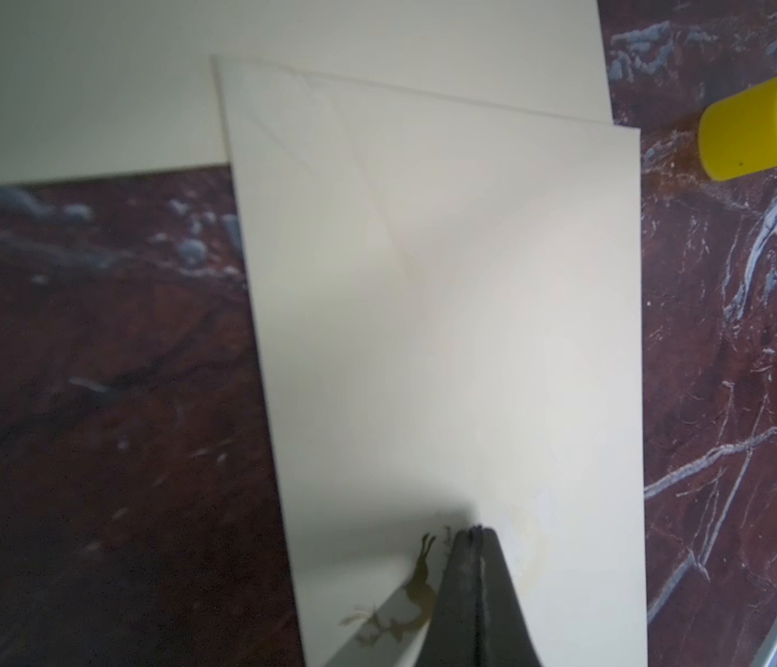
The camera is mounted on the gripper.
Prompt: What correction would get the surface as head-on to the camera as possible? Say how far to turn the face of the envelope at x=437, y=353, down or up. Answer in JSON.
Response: {"turn": "up", "degrees": 8}

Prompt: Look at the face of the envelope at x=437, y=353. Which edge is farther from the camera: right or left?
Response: the right edge

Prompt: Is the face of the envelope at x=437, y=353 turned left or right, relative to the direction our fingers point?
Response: right

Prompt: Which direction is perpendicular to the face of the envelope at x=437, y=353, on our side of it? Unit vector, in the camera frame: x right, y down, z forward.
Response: [0.27, 0.08, -0.96]

